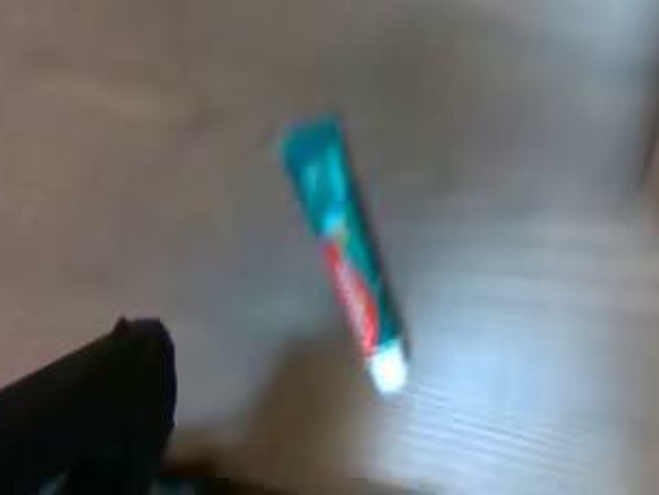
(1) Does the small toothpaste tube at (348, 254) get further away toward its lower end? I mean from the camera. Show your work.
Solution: Ends: lower (397, 390); upper (302, 121)
Axis, upper to lower (right, down, forward): x=0.34, y=0.92, z=0.18
Result: yes
